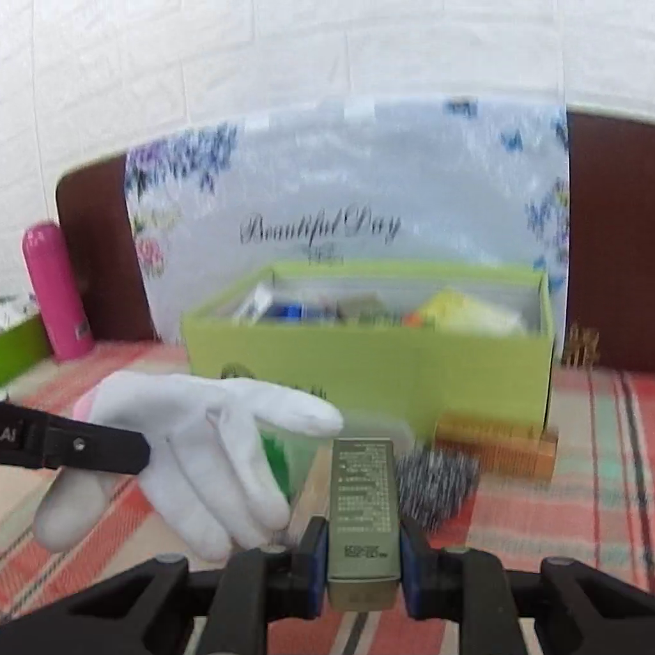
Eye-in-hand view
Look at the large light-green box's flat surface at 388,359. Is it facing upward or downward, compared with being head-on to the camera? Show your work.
Normal (right, down, forward): x=-0.37, y=0.39, z=-0.84
Result: downward
